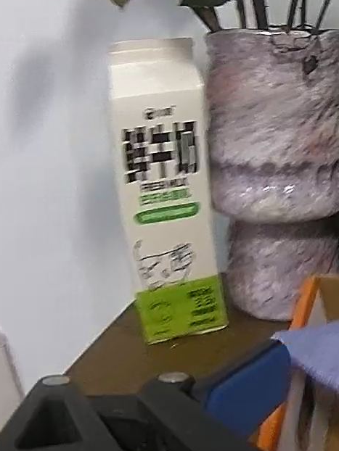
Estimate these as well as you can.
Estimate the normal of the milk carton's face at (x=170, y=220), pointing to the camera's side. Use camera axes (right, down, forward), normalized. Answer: x=0.14, y=0.29, z=-0.95
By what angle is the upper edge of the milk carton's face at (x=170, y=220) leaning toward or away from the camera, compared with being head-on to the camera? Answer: toward the camera by 17°
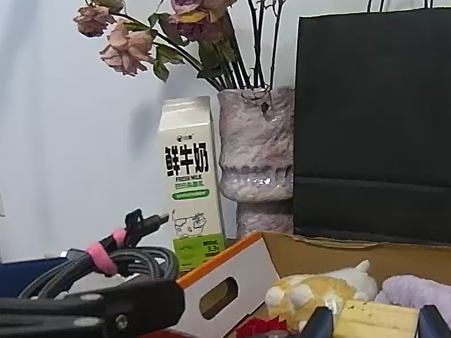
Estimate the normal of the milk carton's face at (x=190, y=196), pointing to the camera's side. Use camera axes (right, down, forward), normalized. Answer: x=-0.05, y=0.14, z=-0.99
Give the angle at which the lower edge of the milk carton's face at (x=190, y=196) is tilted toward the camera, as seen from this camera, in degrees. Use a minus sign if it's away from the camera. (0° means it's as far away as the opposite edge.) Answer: -12
